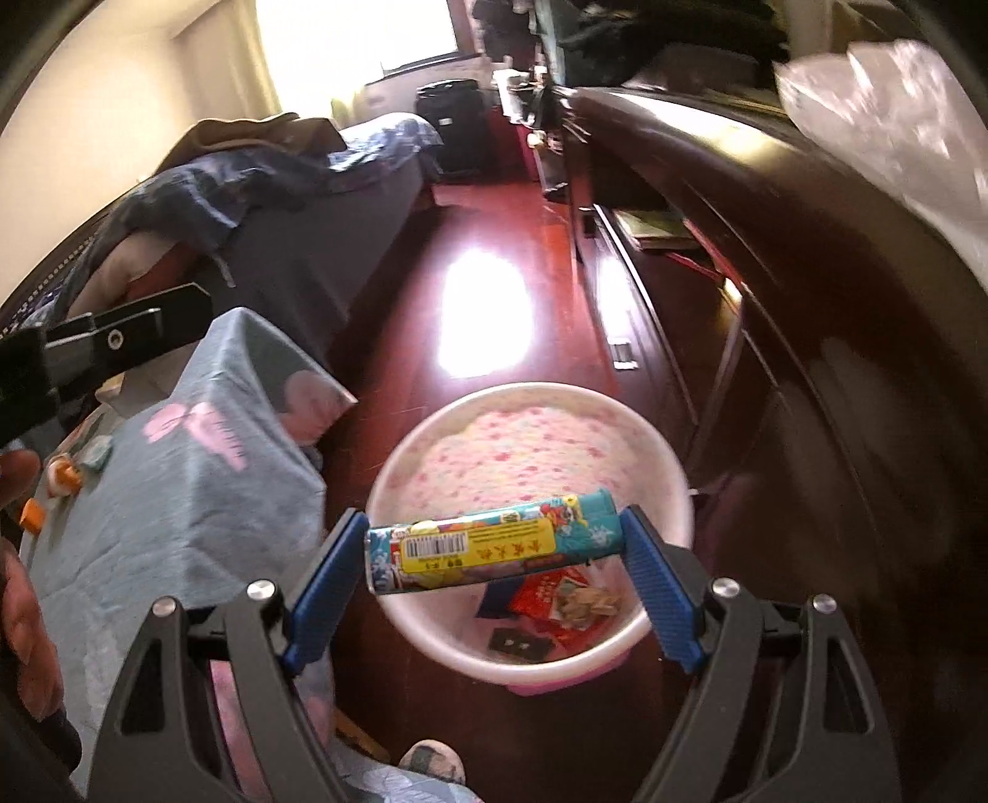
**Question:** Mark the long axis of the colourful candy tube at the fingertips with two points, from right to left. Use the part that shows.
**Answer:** (619, 519) and (364, 563)

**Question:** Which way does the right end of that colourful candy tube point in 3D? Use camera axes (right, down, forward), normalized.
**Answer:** x=0.98, y=-0.15, z=0.10

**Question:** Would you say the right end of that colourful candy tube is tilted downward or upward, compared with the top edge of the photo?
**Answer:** upward

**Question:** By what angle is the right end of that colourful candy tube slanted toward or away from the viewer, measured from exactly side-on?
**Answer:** 2 degrees away from the viewer

